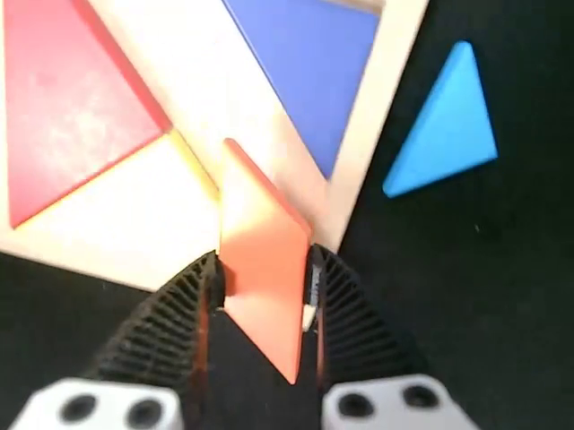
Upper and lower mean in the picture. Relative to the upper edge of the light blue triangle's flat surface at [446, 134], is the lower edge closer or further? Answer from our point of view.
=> further
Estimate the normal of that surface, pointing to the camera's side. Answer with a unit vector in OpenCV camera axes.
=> (-0.08, 0.42, -0.91)
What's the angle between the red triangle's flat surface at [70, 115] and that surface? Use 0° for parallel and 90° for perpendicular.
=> 0 degrees
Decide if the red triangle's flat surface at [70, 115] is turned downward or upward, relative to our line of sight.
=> down
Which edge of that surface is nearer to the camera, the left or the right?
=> right
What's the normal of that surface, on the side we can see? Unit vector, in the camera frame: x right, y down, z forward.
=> (-0.08, 0.41, -0.91)
